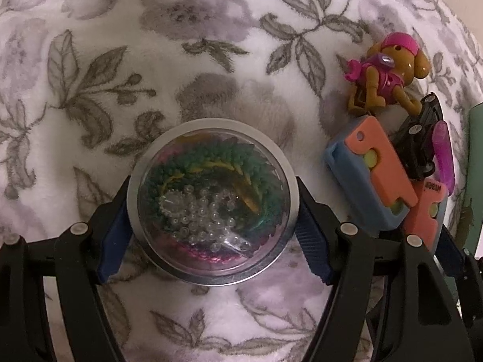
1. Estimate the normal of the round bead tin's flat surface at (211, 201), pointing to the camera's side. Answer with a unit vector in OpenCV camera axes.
x=0.17, y=-0.04, z=-0.98
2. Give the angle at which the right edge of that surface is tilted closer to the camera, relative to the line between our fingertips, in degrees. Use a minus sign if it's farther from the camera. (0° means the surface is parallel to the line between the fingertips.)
-2
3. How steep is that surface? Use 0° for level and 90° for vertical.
1 deg
